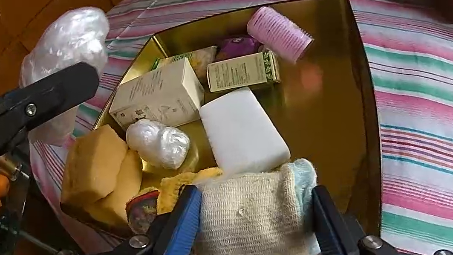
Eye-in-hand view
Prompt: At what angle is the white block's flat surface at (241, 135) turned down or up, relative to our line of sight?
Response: 39 degrees up.

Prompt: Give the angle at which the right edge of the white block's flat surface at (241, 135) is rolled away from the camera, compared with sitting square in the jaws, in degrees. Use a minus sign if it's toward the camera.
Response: -15

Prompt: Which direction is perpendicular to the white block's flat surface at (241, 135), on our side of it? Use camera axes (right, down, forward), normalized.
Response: x=-0.33, y=-0.62, z=-0.71

